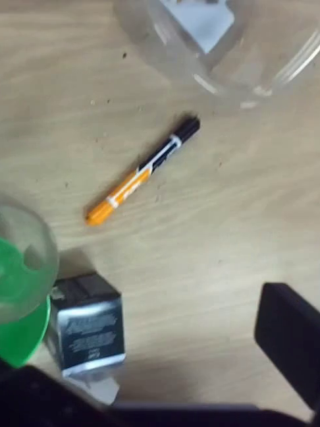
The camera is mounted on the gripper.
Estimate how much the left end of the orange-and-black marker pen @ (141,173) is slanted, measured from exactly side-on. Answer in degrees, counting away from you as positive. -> -14
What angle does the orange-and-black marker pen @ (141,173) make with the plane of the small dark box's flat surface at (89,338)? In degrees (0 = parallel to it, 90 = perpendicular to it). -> 2 degrees
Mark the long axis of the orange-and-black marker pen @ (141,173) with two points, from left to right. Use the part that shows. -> (88,224) and (199,119)
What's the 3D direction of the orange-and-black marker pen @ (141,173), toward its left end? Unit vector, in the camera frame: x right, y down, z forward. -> [-0.70, 0.68, -0.21]
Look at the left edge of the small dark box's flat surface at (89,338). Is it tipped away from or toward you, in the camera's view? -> toward
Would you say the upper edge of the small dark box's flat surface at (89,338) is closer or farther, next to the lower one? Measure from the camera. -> closer
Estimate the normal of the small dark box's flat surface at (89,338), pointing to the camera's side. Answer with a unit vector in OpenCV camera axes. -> [0.51, 0.21, -0.83]
